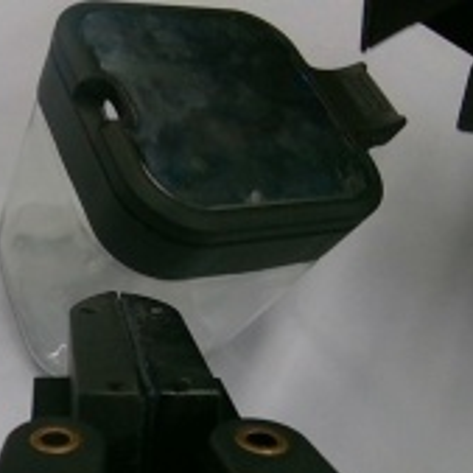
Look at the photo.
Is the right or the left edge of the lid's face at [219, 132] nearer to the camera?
left
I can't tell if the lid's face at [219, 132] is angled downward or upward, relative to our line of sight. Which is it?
up
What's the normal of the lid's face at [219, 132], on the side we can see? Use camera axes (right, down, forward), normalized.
(0.47, -0.57, -0.67)
